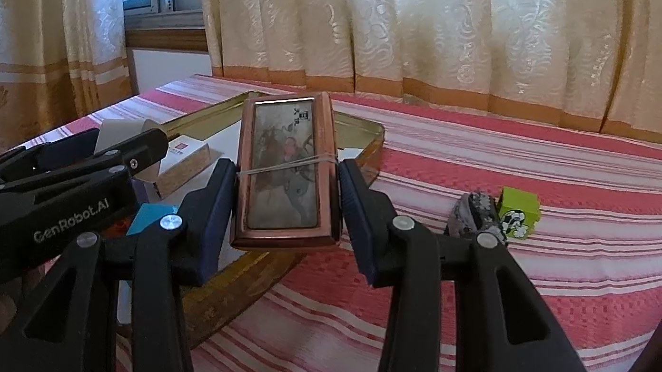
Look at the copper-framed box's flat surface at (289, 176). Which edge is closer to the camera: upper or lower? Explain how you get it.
Normal (right, down, forward): x=-0.02, y=-0.37, z=-0.93
Result: the lower edge
